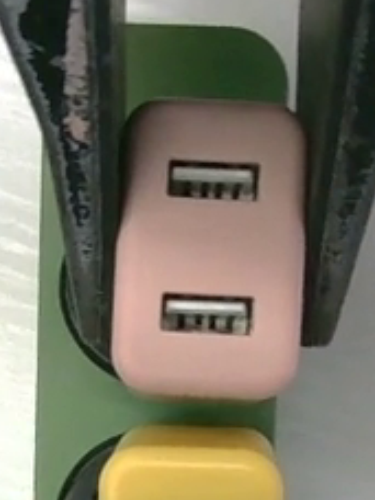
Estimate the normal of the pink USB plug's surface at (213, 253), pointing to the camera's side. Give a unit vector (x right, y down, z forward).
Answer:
[-0.01, -0.16, -0.99]
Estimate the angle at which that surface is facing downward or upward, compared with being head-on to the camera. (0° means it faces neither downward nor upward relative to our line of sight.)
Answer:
9° upward
